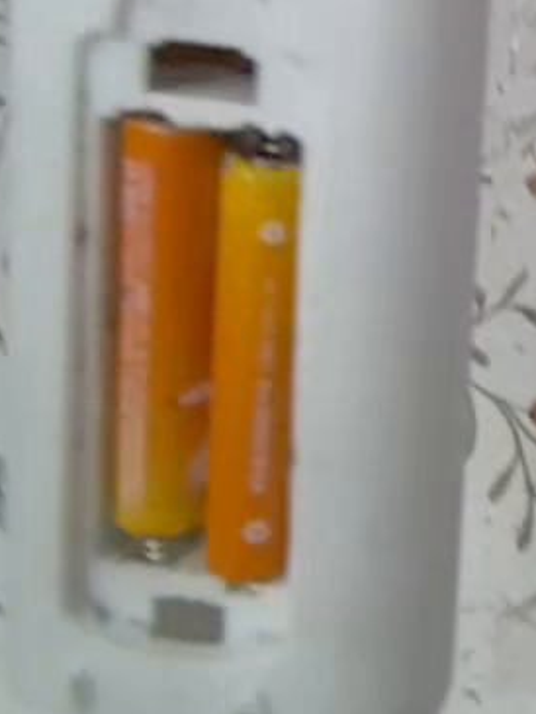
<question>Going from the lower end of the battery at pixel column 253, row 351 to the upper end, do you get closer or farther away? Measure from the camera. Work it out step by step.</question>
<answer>Ends: upper column 263, row 133; lower column 242, row 585
Axis, lower to upper (right, down, forward): x=0.00, y=-0.93, z=-0.36
Result: closer</answer>
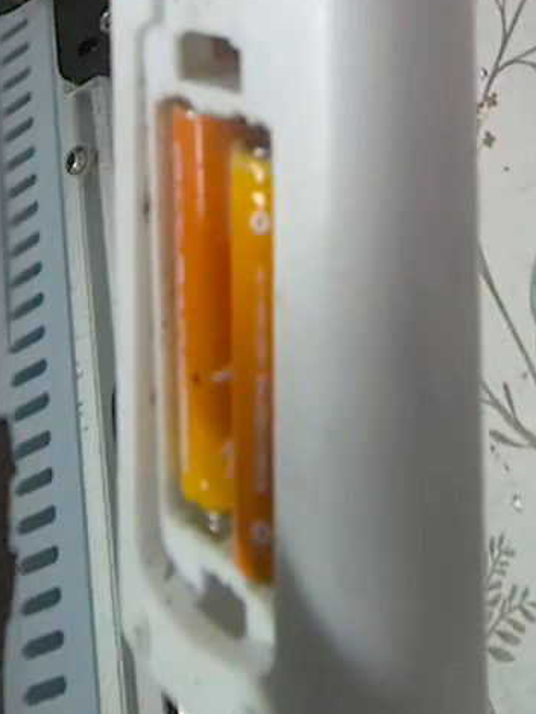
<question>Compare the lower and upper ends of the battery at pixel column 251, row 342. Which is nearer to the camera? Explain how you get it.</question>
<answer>Ends: lower column 254, row 583; upper column 249, row 134
Axis, upper to lower (right, down, forward): x=0.02, y=0.92, z=0.39
Result: the upper end</answer>
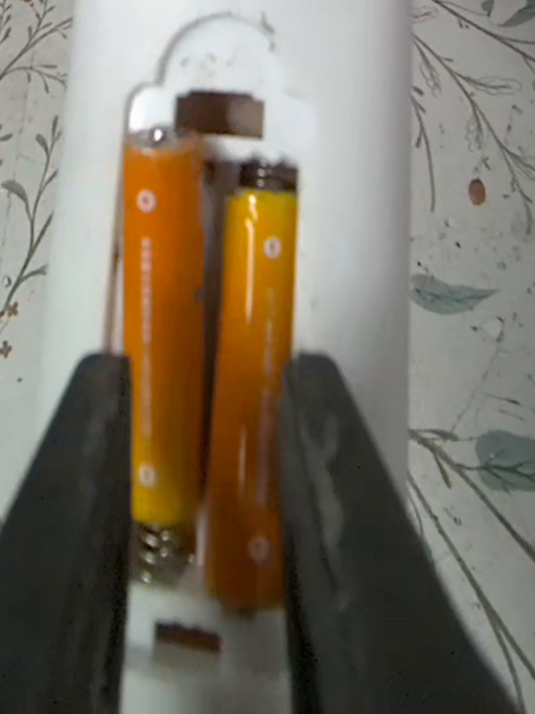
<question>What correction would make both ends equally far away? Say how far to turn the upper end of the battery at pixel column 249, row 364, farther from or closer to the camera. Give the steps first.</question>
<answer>Ends: upper column 261, row 160; lower column 234, row 608
Axis, lower to upper (right, down, forward): x=0.08, y=-0.99, z=-0.12
Result: turn it 7 degrees farther from the camera</answer>
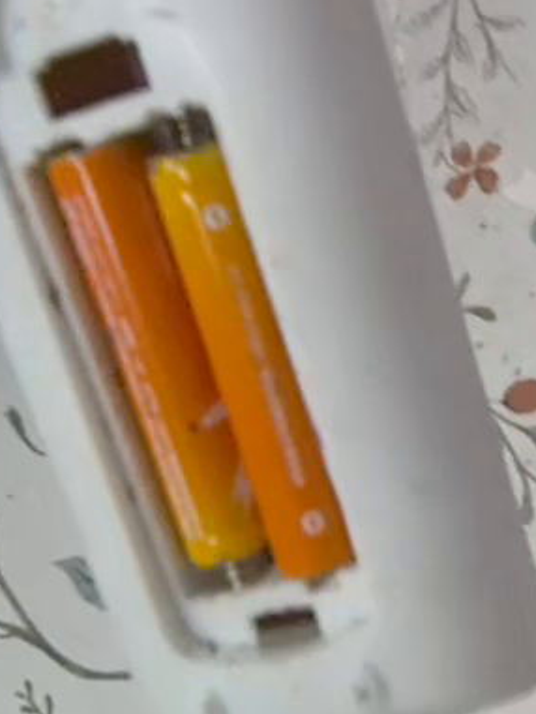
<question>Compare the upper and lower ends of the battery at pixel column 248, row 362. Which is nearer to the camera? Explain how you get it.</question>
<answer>Ends: lower column 322, row 578; upper column 171, row 135
Axis, upper to lower (right, down, forward): x=0.32, y=0.94, z=0.14
Result: the upper end</answer>
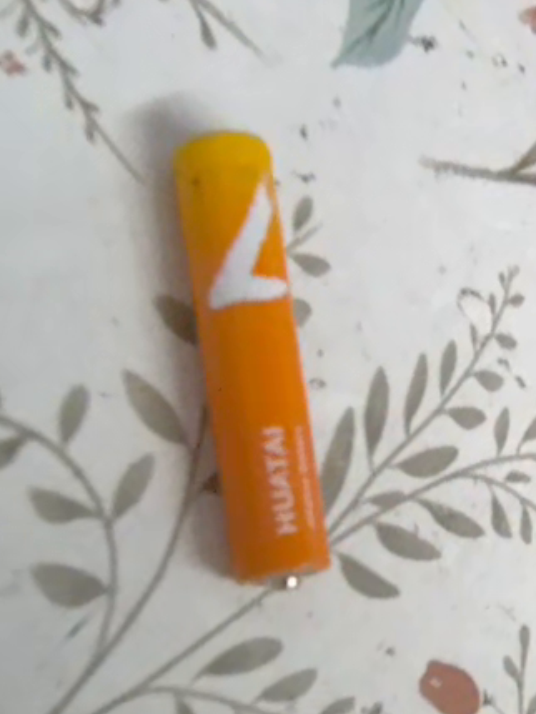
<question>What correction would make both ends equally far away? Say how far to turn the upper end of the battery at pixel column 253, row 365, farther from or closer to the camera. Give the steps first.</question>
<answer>Ends: upper column 220, row 133; lower column 283, row 581
Axis, lower to upper (right, down, forward): x=-0.12, y=-0.99, z=0.09
Result: turn it 5 degrees closer to the camera</answer>
